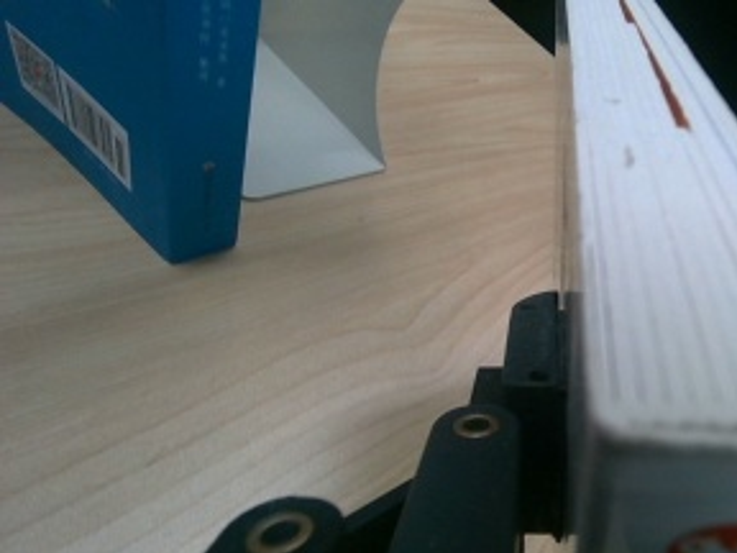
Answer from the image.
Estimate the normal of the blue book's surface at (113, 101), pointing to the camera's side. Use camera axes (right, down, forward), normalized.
(-0.72, 0.39, -0.58)
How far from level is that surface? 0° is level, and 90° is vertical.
89 degrees
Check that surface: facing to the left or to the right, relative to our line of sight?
left
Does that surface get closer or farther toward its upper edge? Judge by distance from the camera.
closer
